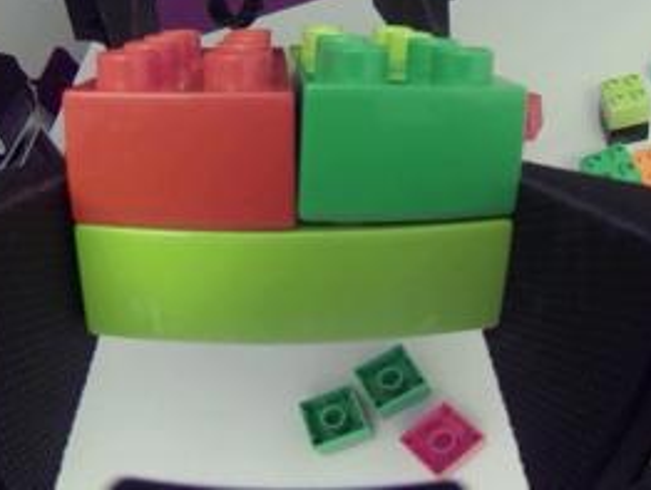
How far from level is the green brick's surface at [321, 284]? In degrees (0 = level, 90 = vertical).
68 degrees.
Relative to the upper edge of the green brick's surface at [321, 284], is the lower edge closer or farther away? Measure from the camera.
Farther away.
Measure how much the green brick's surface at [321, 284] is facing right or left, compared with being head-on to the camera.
5 degrees right.
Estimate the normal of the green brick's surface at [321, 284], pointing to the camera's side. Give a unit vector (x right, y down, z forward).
x=0.08, y=0.50, z=-0.86
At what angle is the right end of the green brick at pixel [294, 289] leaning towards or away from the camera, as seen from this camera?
1 degree away.
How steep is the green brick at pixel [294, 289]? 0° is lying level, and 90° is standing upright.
19 degrees.
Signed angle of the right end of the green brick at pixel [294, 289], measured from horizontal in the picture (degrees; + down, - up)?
-1
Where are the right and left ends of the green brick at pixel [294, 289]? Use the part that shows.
[515, 270] and [73, 280]
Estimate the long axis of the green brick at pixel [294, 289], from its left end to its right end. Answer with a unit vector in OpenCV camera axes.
x=1.00, y=-0.03, z=0.07
